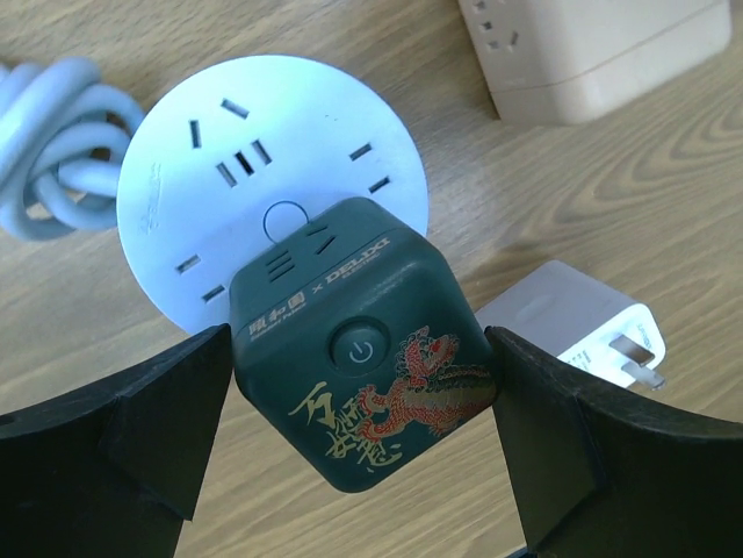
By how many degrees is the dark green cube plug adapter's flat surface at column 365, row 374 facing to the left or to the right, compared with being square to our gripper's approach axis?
14° to the right
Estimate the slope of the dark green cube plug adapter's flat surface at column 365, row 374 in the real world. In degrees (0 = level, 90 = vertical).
1°
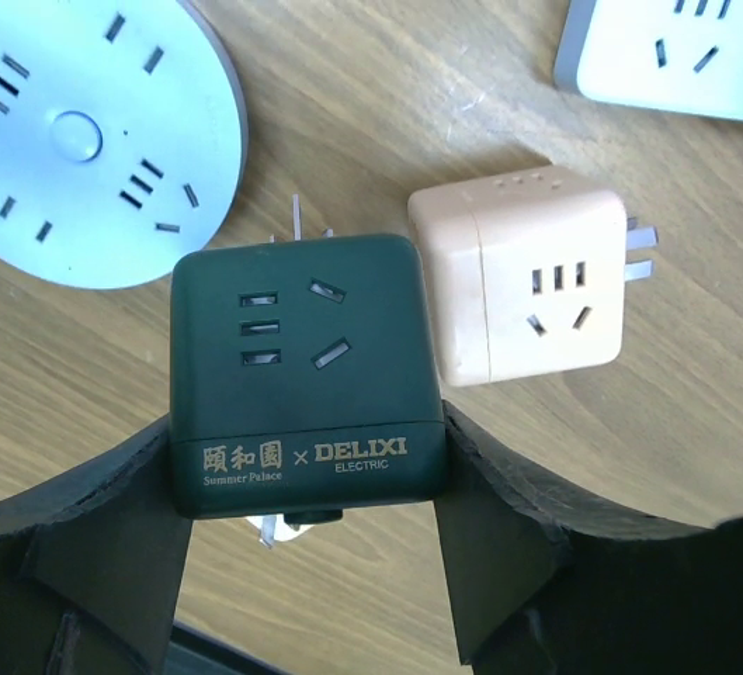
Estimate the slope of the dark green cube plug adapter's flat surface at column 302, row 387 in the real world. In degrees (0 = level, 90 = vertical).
41°
